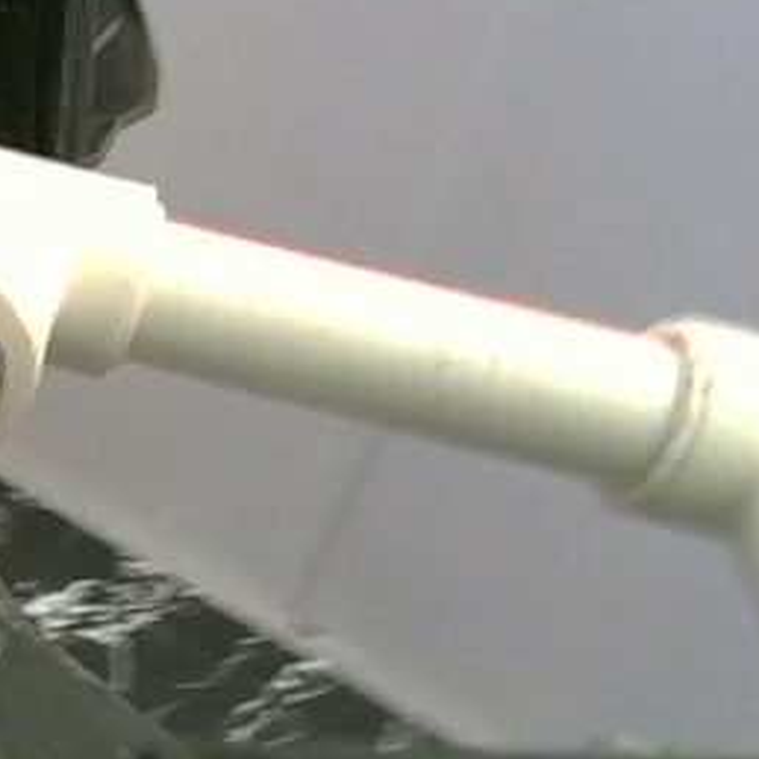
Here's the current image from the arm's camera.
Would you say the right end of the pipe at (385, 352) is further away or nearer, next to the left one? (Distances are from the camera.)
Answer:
further away
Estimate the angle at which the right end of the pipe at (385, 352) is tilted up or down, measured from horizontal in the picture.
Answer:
15 degrees down
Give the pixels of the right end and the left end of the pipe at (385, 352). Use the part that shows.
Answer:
(671, 426) and (135, 287)
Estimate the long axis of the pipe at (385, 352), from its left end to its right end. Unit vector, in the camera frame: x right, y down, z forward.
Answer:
x=0.93, y=0.26, z=0.25
